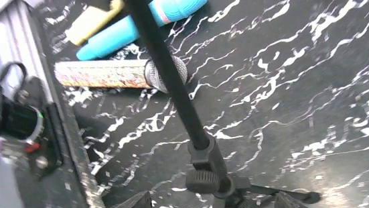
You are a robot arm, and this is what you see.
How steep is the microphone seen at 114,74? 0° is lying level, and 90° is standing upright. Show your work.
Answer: Ends: right 166,74; left 54,74
Axis, left to right (right, down, forward): [0.86, 0.04, -0.51]
Up: [-0.44, -0.35, -0.83]
Result: 2°
